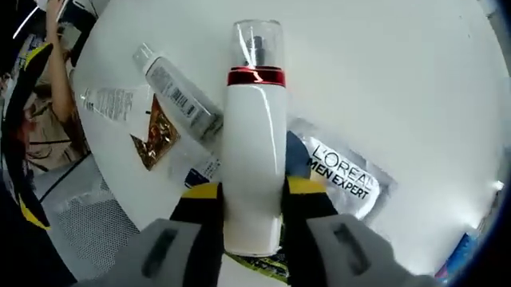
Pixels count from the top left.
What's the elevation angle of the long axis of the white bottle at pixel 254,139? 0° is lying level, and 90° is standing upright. 2°
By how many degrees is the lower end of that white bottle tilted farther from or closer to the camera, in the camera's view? 6° farther
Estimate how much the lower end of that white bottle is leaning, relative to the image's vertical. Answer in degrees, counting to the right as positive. -2
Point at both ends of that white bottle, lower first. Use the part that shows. 250,256 and 257,20
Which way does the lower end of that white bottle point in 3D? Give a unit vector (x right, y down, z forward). (-0.03, 1.00, 0.08)
